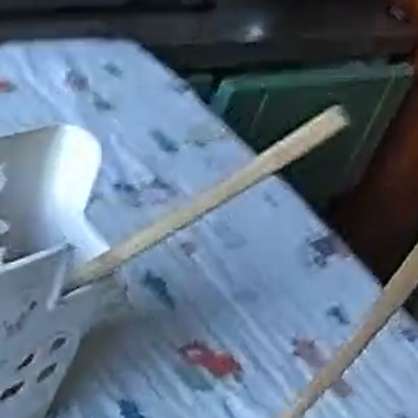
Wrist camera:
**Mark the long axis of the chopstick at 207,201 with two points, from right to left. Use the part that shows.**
345,113 and 65,285

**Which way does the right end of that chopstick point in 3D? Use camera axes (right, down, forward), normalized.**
[0.72, -0.42, -0.55]

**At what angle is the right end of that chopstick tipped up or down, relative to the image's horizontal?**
32 degrees up

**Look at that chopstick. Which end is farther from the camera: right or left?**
left

